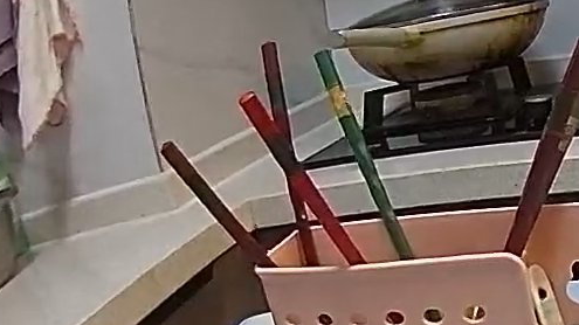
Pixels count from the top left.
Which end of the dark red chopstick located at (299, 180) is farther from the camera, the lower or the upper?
Lower

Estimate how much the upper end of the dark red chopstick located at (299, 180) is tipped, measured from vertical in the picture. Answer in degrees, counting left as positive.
34

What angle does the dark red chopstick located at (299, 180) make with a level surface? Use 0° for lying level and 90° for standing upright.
67 degrees

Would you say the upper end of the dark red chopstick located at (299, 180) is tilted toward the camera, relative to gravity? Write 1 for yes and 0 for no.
1

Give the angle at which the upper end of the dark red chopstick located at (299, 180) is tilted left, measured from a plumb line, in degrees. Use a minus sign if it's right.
20

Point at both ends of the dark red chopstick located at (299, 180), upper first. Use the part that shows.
(242, 94) and (359, 266)

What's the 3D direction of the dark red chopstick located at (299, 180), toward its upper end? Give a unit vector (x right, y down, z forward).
[-0.54, -0.76, -0.36]

